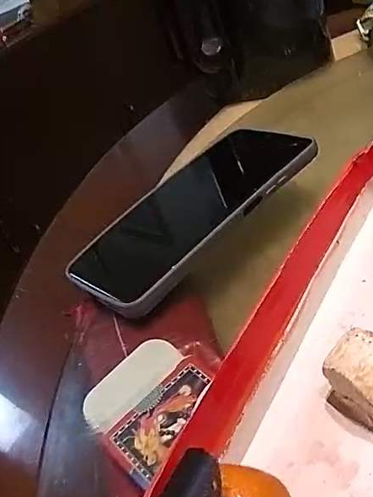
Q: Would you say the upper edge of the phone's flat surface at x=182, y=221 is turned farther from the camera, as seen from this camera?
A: Yes
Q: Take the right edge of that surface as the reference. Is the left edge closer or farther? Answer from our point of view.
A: Farther
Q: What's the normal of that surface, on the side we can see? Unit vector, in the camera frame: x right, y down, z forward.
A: [-0.35, -0.75, -0.57]
